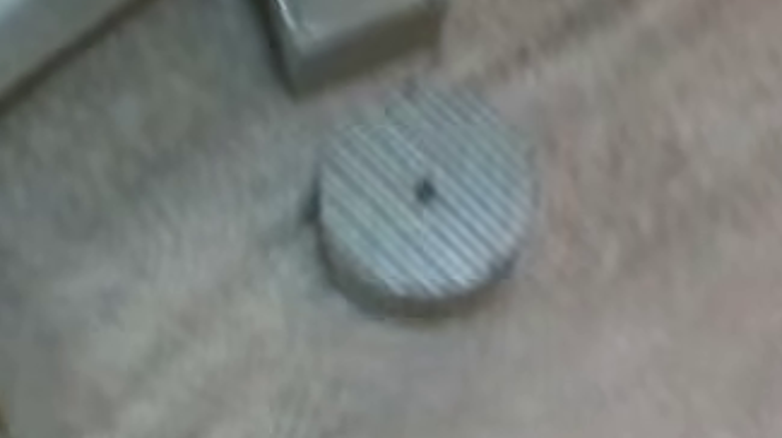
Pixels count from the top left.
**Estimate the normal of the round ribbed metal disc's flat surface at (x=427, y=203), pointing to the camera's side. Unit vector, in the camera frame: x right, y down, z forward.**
[-0.01, -0.35, -0.94]

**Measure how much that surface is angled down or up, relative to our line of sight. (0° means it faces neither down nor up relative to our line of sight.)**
21 deg up

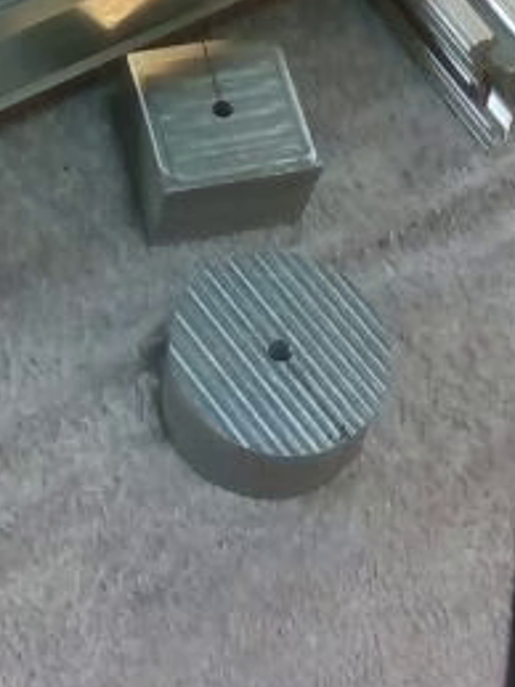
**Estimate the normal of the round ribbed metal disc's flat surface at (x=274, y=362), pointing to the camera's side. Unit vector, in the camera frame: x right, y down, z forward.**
[0.12, -0.37, -0.92]

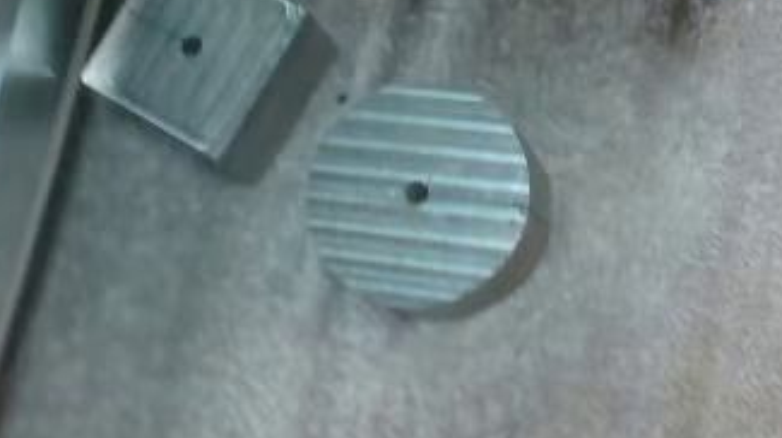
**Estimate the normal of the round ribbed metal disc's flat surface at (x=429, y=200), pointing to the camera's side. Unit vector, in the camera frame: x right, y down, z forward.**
[-0.25, -0.12, -0.96]

